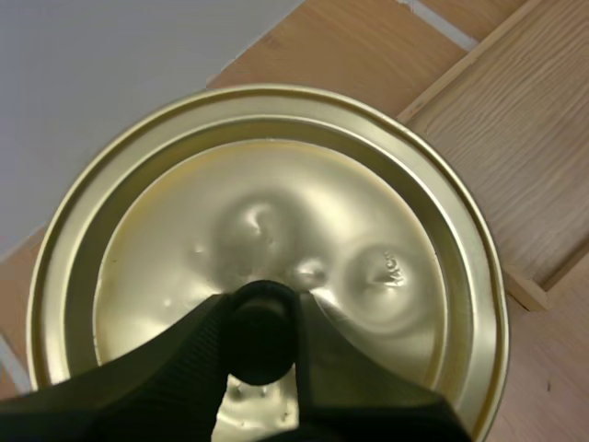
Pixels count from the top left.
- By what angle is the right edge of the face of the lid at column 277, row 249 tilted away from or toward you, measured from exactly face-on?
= toward me by 7°
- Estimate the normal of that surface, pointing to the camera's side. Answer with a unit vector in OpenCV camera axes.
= (-0.08, -0.06, -0.99)
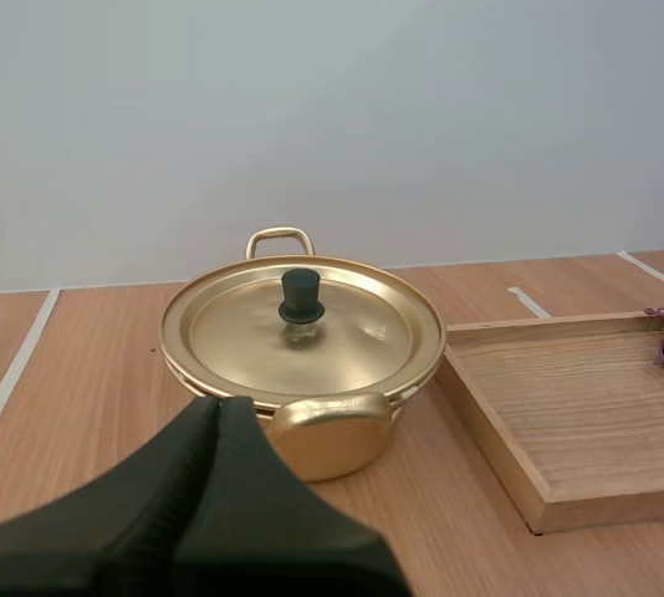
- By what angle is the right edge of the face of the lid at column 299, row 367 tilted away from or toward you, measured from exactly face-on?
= away from me by 3°
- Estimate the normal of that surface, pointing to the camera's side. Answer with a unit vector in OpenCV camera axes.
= (0.06, -0.86, -0.50)
